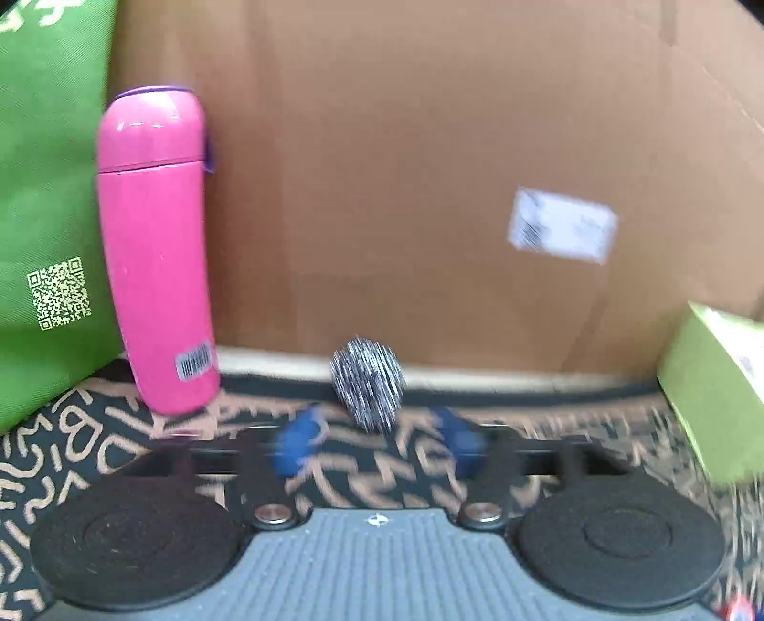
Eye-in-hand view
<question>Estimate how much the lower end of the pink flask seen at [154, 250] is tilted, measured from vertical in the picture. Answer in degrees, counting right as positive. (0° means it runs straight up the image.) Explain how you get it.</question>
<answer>Ends: lower [186, 412]; upper [154, 86]
Result: 5</answer>
